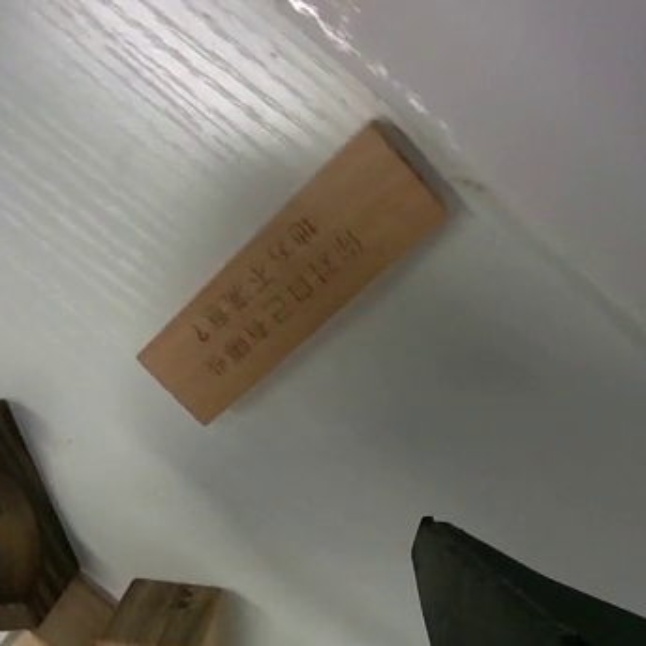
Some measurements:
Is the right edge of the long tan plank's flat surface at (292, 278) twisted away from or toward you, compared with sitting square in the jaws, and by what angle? 13° toward
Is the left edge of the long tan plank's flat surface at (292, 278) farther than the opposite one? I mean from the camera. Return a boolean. true
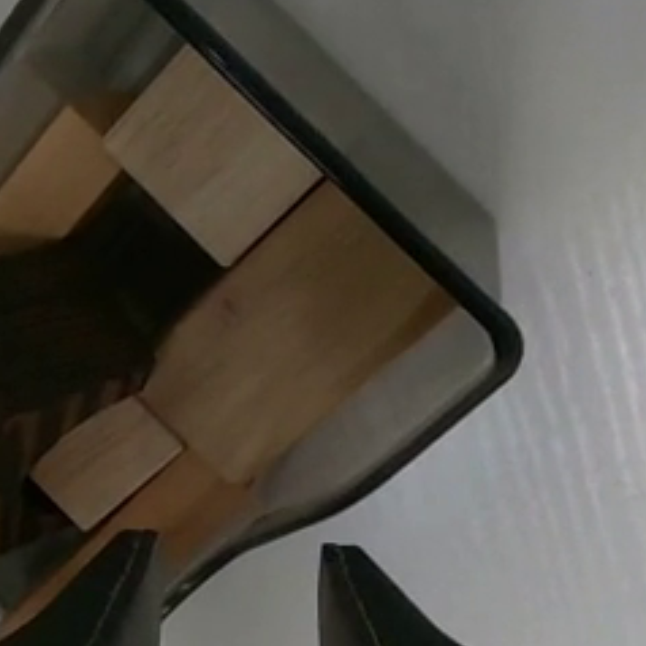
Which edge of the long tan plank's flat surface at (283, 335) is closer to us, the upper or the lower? upper
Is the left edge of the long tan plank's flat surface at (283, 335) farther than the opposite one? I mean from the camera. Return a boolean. true
